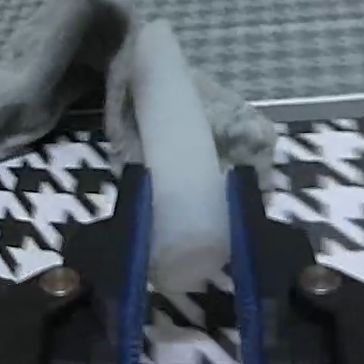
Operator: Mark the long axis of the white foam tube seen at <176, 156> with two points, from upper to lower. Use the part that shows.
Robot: <153, 21> and <201, 289>
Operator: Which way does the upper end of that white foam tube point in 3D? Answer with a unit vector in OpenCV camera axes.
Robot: (-0.14, -0.80, 0.58)
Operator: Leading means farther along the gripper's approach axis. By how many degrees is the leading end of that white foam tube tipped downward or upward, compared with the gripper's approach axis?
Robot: 24 deg up.
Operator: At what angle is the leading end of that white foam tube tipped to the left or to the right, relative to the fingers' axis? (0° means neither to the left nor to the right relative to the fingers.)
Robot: 9 deg left.
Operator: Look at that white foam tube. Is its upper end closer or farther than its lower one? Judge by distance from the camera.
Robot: Farther.
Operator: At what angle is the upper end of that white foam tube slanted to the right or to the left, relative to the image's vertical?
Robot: 10 deg left.
